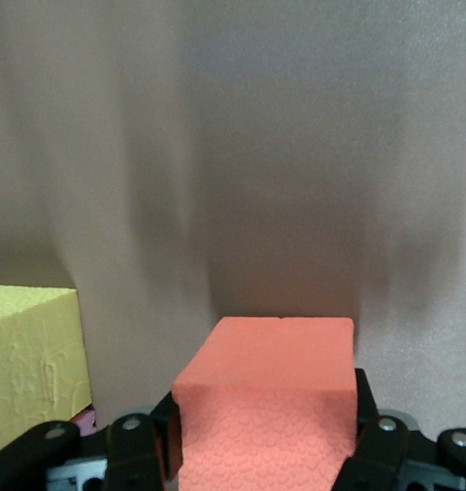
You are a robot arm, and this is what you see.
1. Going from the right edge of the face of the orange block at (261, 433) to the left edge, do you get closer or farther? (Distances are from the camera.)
Farther.
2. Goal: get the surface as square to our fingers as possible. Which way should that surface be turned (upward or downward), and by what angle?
Turn it 1° up.
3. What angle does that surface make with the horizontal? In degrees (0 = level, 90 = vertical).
9°.
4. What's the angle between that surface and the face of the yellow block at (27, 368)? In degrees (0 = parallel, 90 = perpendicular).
81°.
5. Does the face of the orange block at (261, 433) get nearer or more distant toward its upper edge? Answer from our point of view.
Nearer.
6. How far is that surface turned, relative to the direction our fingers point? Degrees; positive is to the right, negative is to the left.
-3
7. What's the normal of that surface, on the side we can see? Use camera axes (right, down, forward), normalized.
[-0.22, 0.10, -0.97]
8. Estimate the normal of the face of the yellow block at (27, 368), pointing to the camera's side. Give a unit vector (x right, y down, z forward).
[0.93, 0.02, -0.36]
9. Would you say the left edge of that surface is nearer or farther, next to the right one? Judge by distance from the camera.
Nearer.
